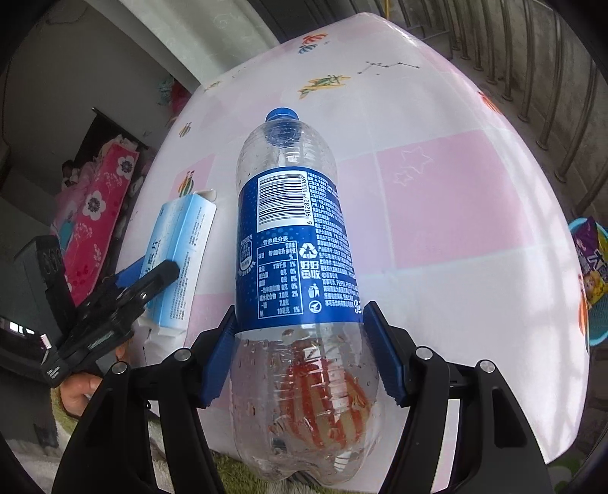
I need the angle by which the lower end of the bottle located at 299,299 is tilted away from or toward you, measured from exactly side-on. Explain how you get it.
Ends: lower 317,486; upper 284,107
Axis, upper to lower (right, down, forward): (0.09, 0.91, -0.42)
Result: 26 degrees toward
